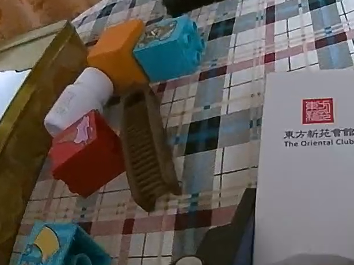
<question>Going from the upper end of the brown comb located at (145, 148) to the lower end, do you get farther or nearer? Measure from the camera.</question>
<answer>nearer</answer>
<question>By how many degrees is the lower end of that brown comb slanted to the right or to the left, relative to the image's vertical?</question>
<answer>9° right</answer>
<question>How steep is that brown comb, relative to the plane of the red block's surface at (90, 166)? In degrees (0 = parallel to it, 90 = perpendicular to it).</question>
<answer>84°</answer>
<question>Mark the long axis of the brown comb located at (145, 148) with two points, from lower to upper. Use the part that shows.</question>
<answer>(157, 210) and (137, 85)</answer>
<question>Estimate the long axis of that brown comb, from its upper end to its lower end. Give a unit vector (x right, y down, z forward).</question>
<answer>x=0.17, y=0.65, z=-0.74</answer>
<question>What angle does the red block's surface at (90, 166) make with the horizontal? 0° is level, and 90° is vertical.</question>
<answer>89°</answer>
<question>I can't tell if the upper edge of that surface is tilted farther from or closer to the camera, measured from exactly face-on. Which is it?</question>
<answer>closer</answer>
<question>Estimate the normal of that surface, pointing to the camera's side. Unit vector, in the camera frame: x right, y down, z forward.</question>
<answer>x=0.23, y=0.58, z=-0.78</answer>
